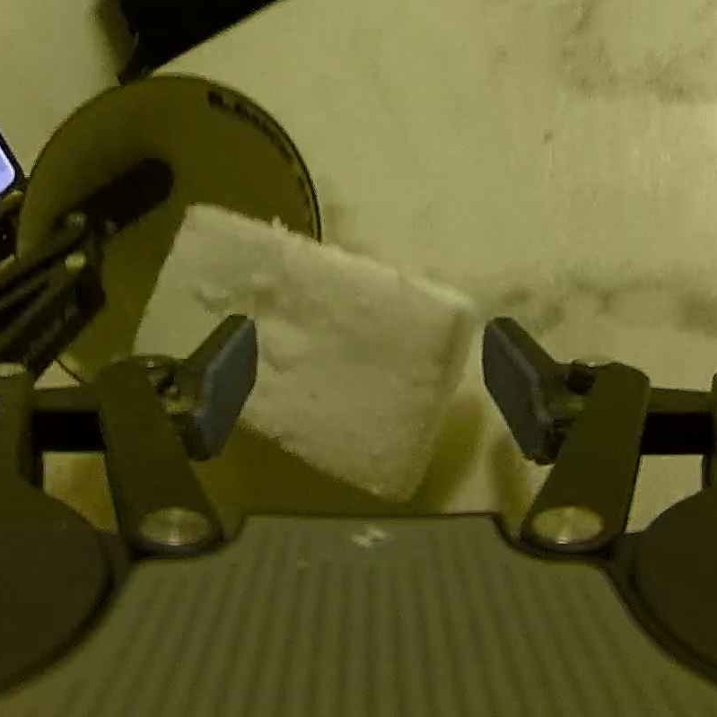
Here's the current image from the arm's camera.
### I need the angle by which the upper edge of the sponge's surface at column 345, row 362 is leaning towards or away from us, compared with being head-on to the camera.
0°

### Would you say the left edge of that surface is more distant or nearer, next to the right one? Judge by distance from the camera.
more distant

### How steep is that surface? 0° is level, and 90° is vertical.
32°

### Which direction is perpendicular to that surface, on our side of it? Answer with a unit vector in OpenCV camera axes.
[-0.36, -0.01, -0.93]

